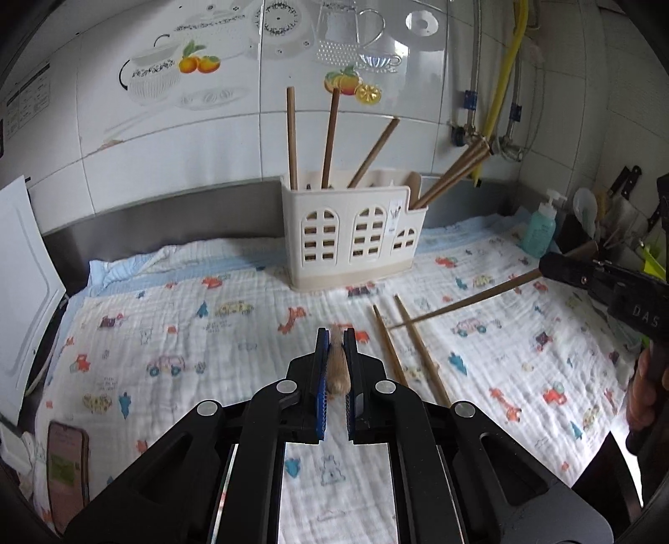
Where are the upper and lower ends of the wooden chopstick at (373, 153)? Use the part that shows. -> (397, 118) and (349, 189)
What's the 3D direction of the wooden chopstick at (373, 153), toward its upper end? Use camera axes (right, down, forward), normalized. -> [0.49, -0.68, -0.54]
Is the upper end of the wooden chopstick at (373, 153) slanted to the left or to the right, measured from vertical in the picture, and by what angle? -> To the right by 34°
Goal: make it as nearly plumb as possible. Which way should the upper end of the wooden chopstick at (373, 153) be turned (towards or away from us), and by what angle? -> Turn it towards us by 4°
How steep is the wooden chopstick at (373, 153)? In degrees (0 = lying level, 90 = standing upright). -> 63°
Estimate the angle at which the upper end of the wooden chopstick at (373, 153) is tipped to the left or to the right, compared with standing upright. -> To the right by 27°
